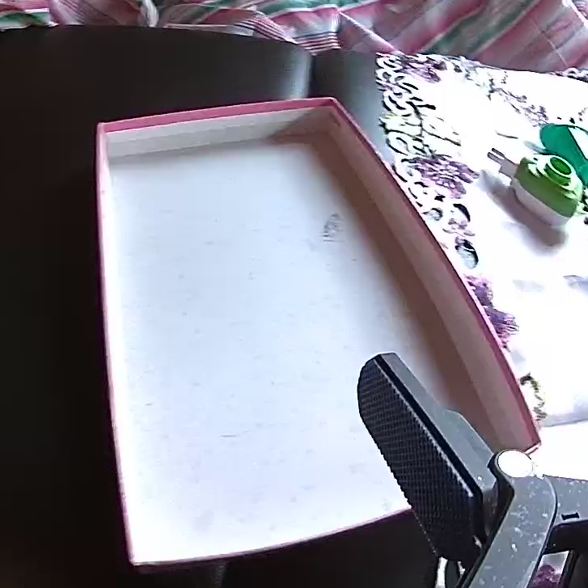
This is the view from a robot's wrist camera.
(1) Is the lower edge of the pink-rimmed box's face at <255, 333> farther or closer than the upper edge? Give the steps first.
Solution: Normal (right, down, forward): (0.13, -0.61, -0.79)
Result: Closer.
